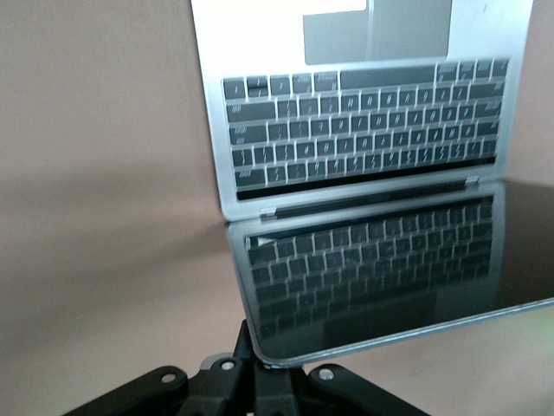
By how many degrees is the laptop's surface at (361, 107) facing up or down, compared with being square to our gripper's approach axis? 14° down
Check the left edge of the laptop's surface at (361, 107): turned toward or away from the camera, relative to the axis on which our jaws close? toward
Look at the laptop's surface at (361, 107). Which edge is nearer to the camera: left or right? left
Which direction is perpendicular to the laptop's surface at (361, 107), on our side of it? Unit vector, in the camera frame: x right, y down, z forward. x=0.22, y=0.31, z=-0.92
